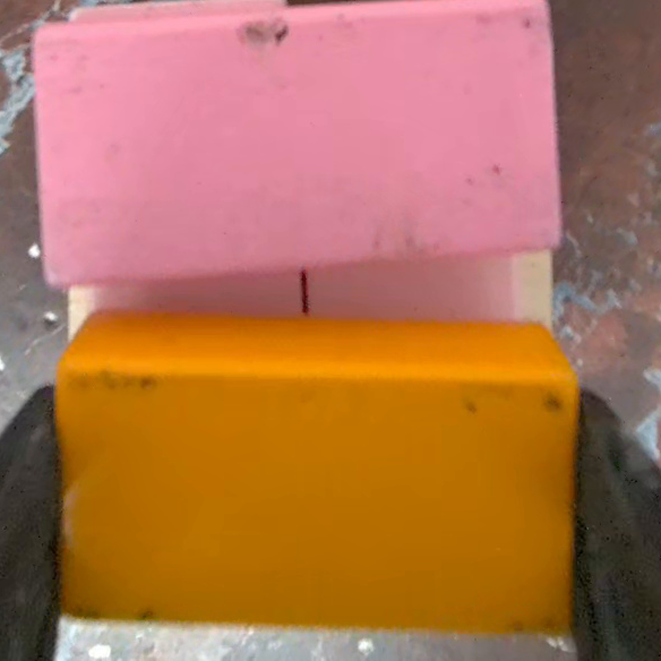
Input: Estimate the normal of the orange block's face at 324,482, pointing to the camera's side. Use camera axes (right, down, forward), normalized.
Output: [0.04, 0.41, -0.91]
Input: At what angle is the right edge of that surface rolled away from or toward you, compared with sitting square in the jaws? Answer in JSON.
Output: {"direction": "none", "degrees": 0}
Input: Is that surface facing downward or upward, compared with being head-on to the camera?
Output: Down.
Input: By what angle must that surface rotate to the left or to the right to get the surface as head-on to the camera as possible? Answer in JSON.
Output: {"turn": "left", "degrees": 2}
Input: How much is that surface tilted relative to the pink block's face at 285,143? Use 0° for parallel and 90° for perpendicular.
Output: 2 degrees.
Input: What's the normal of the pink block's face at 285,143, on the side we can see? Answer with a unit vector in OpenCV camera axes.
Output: [0.05, 0.39, -0.92]
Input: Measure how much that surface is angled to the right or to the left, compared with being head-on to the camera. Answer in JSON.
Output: {"direction": "none", "degrees": 0}
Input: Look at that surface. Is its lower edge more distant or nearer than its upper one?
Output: More distant.
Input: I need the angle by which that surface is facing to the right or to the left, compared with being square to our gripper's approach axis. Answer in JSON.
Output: {"direction": "right", "degrees": 1}
